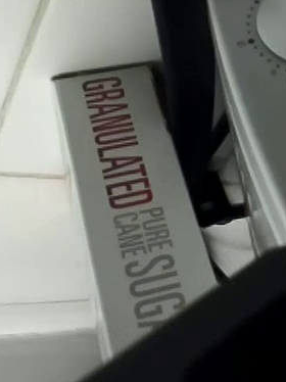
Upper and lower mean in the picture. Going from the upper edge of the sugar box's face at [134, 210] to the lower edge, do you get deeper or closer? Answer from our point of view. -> Closer.
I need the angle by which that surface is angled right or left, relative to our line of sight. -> Left by 2°.
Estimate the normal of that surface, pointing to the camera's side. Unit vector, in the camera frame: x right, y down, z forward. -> (-0.02, -0.52, -0.85)
